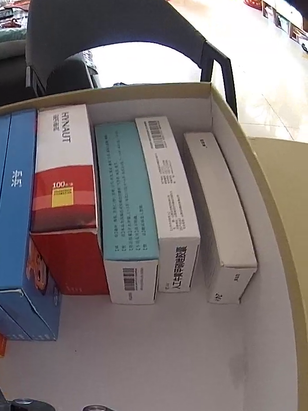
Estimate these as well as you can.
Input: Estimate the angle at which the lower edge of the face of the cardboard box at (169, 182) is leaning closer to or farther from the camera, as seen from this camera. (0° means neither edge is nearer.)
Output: Closer by 43 degrees
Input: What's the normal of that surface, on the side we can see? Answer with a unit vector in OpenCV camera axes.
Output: [-0.01, -0.62, -0.78]
